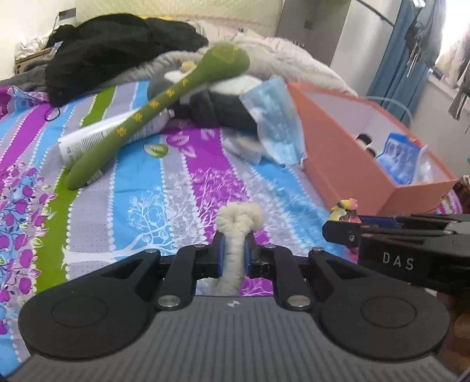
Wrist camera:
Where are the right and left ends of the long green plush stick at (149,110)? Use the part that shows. (243,48) and (68,188)
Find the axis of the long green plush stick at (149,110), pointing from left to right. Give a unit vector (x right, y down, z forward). x=0.60, y=-0.71, z=0.37
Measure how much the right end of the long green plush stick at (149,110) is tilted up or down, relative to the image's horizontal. up by 39°
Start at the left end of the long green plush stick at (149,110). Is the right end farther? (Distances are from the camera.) yes
